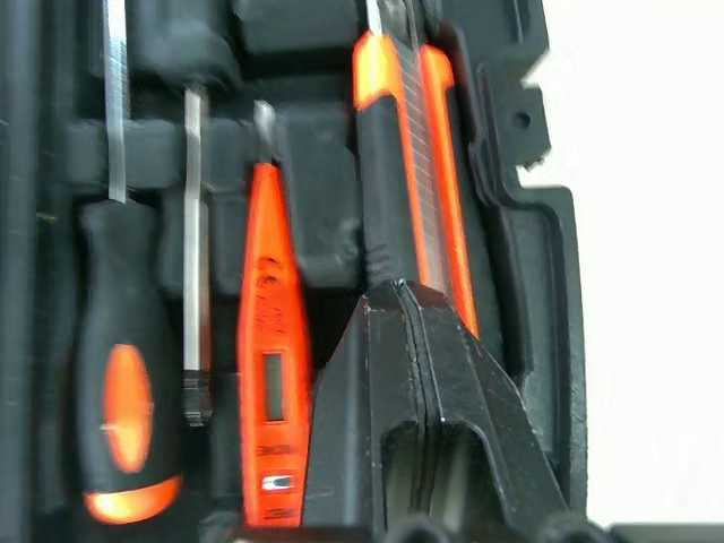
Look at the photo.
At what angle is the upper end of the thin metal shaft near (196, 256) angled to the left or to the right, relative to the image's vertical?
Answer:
left by 1 degree
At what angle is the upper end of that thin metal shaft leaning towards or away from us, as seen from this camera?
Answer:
away by 8 degrees
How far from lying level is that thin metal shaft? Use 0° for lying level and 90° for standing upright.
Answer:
5 degrees
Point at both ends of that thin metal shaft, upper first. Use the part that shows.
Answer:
(195, 84) and (198, 424)
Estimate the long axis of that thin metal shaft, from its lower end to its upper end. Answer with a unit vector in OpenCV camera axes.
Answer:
x=-0.04, y=-1.00, z=0.08
